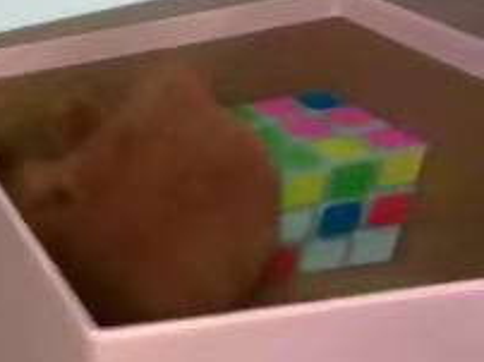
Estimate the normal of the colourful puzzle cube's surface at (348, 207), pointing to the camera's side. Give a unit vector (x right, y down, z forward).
x=0.50, y=0.50, z=-0.71

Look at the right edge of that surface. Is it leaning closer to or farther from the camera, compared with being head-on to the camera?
Farther from the camera

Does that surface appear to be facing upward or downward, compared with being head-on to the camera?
Downward

